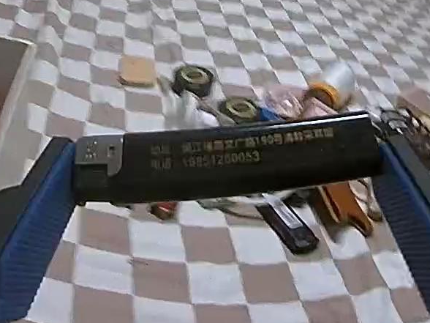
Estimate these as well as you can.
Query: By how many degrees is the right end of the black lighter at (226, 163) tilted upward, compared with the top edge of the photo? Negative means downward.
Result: 6
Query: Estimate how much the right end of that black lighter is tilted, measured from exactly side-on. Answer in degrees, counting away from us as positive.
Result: 0
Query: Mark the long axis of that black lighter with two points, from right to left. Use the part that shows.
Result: (379, 142) and (71, 173)
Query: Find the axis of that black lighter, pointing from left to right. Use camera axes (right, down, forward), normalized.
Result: x=1.00, y=-0.10, z=-0.02
